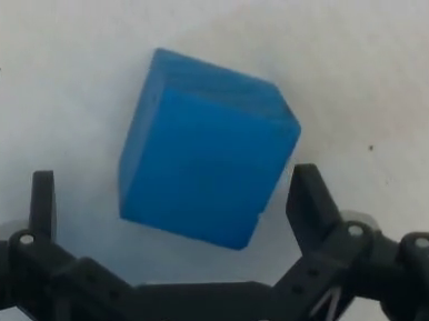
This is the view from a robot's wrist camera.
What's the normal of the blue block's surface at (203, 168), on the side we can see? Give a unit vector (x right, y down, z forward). [0.05, 0.47, -0.88]
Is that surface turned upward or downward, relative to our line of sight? down
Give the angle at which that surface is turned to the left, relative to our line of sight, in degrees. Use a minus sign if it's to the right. -2
